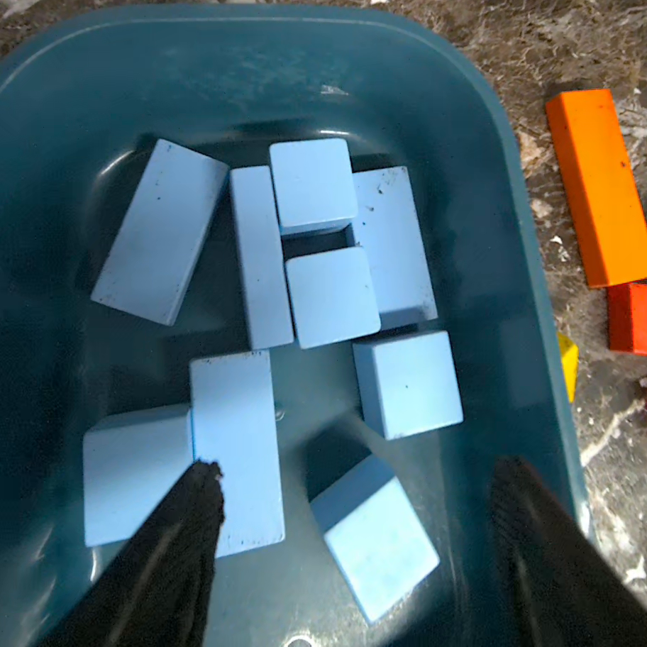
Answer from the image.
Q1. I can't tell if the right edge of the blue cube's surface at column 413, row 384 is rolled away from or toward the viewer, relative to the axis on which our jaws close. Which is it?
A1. Away from the viewer

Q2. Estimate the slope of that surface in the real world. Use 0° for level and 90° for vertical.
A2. 1 deg

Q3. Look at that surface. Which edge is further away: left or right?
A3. The right edge

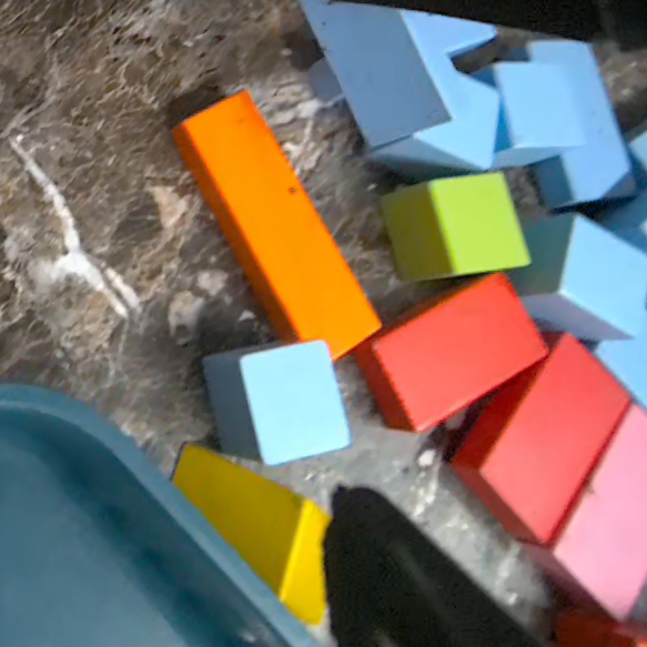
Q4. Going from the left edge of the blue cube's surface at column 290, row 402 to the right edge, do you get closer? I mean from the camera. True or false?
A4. False

